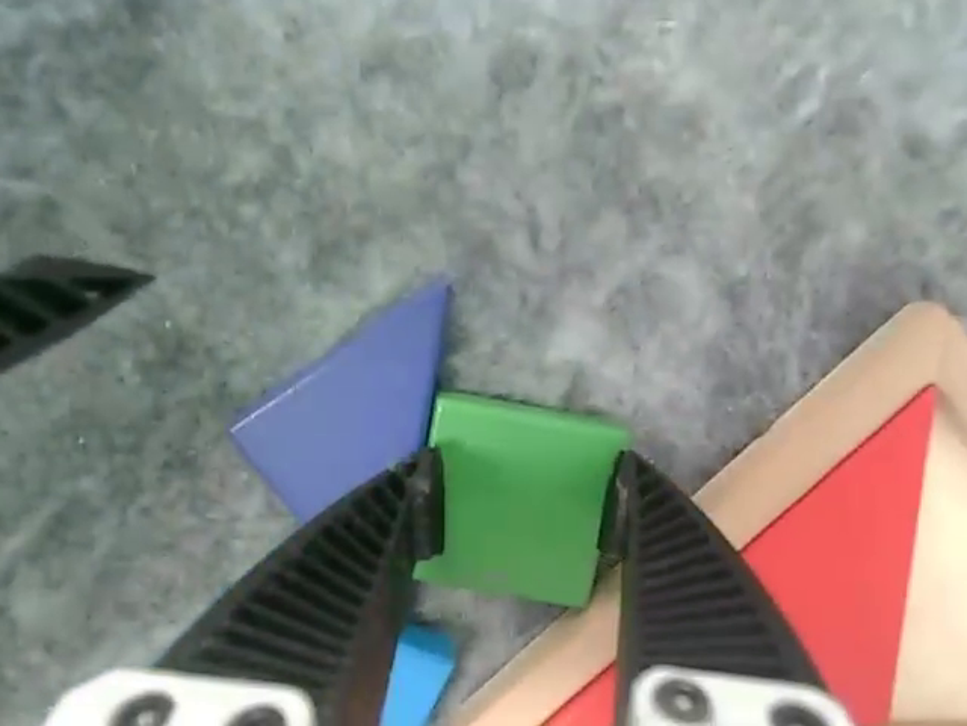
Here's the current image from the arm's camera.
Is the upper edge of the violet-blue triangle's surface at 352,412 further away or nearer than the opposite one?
nearer
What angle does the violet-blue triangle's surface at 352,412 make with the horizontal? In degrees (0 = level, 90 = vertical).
1°
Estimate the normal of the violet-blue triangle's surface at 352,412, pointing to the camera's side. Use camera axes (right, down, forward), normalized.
x=0.04, y=0.18, z=-0.98
